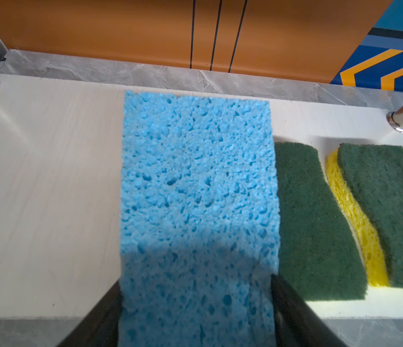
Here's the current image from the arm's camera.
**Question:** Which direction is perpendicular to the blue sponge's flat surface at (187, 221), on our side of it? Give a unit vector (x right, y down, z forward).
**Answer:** x=0.19, y=-0.22, z=-0.96

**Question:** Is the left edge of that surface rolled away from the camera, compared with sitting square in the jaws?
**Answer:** no

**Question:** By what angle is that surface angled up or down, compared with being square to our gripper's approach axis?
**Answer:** 40 degrees up

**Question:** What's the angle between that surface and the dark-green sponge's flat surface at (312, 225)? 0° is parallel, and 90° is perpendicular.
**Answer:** 12 degrees

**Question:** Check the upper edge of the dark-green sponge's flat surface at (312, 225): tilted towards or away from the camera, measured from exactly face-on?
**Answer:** away from the camera

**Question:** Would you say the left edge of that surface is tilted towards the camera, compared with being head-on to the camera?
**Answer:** yes

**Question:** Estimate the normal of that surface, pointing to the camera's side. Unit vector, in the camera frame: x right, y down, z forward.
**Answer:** x=0.14, y=-0.42, z=-0.90

